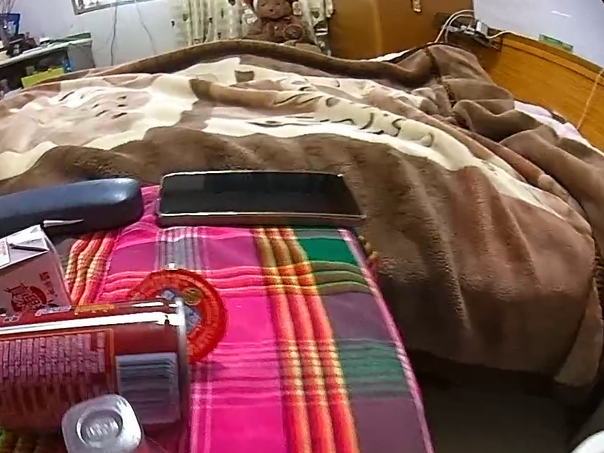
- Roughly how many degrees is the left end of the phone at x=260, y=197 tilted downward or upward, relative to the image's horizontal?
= 2 degrees up
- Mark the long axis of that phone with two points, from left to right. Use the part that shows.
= x=156, y=198 and x=362, y=204
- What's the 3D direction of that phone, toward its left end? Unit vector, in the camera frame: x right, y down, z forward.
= x=-0.99, y=-0.03, z=-0.14
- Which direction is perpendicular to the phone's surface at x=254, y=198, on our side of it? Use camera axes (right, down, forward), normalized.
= x=0.10, y=-0.83, z=-0.54
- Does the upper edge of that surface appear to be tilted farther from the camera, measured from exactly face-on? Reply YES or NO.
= YES
